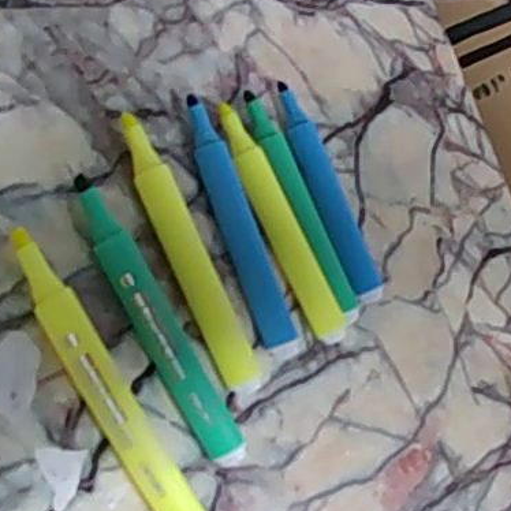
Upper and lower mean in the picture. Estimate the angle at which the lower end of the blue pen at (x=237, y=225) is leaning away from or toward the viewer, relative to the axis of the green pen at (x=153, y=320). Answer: 10 degrees toward the viewer
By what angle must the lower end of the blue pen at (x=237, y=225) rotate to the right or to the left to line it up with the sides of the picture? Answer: Turn it 20 degrees to the left
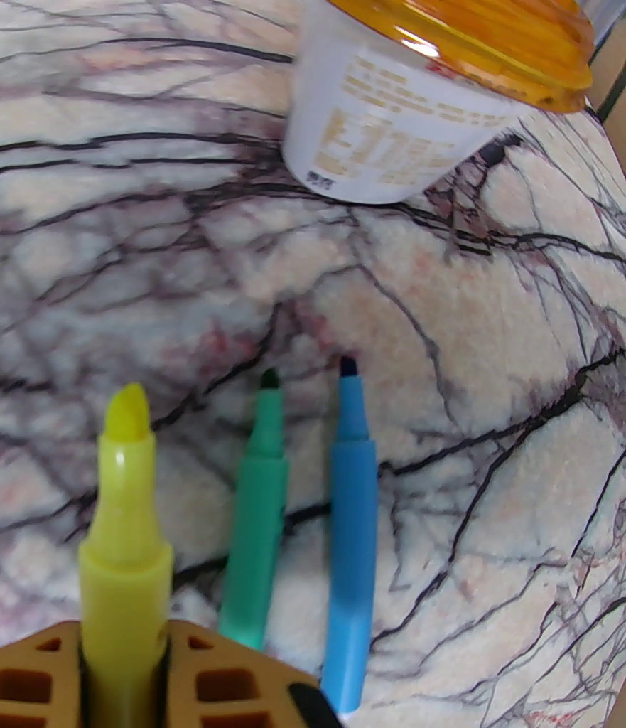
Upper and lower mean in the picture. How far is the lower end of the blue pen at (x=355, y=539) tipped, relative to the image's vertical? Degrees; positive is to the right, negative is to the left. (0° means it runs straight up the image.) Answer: -1
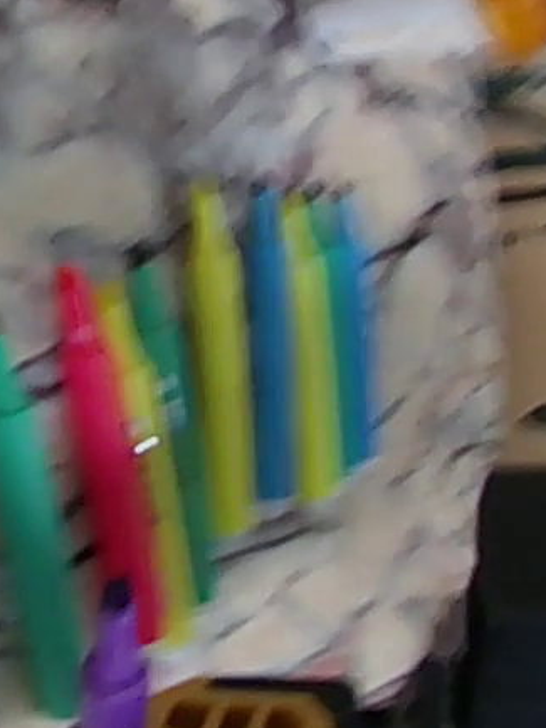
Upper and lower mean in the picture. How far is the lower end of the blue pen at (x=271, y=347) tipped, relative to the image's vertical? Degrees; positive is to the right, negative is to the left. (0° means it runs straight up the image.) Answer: 2
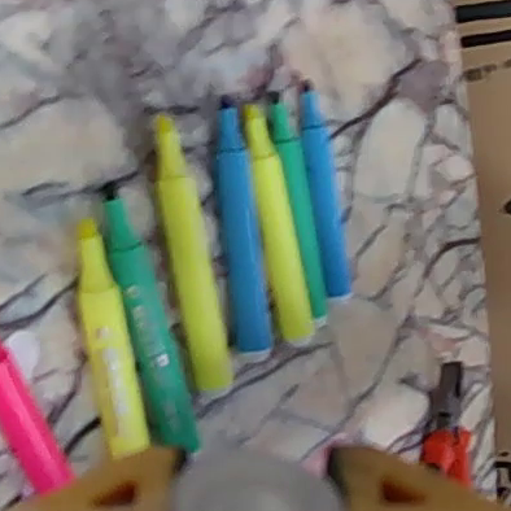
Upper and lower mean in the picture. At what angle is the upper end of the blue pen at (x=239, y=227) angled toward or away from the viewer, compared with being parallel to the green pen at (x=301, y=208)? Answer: 5 degrees away from the viewer
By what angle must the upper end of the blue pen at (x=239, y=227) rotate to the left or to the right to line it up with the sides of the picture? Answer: Turn it 7 degrees to the right
